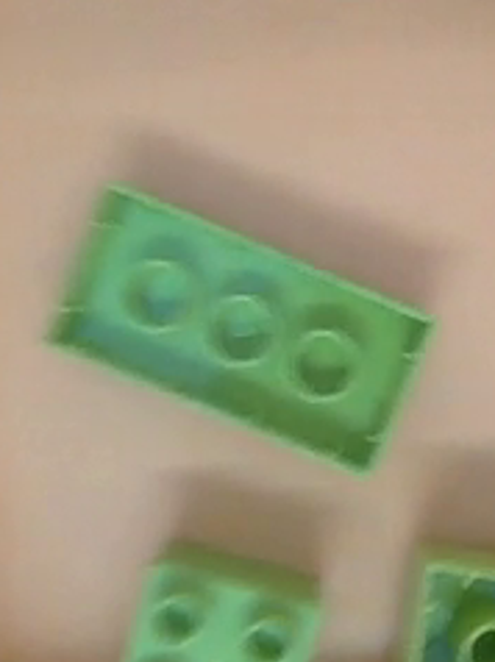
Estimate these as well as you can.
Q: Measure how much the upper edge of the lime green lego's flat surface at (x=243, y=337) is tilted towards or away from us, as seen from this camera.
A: 4 deg towards
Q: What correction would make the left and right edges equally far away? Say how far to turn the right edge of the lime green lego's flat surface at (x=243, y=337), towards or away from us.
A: turn it 7 deg away from us
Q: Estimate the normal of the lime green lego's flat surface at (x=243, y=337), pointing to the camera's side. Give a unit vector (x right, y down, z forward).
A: x=-0.13, y=0.06, z=-0.99
